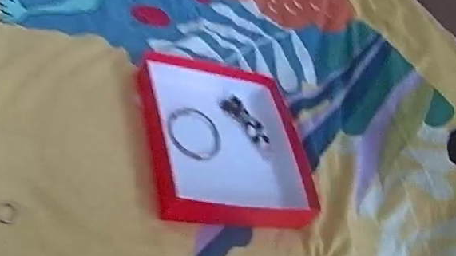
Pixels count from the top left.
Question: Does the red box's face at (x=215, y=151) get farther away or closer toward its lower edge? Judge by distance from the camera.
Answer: Closer

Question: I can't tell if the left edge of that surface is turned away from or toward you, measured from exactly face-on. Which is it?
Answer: Toward

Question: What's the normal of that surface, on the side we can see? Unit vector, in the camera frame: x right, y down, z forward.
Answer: [0.49, -0.62, -0.61]

